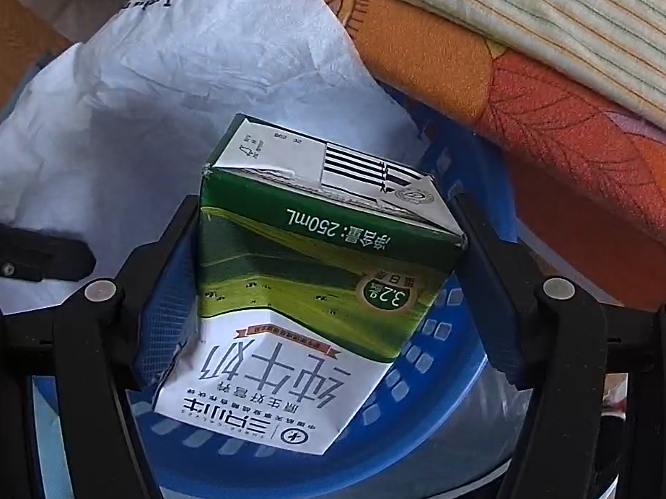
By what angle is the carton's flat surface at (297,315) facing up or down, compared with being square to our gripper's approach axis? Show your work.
Normal (right, down, forward): [0.00, 0.48, -0.88]
Fingers: [-0.01, -0.58, 0.81]
Result: 7 degrees up
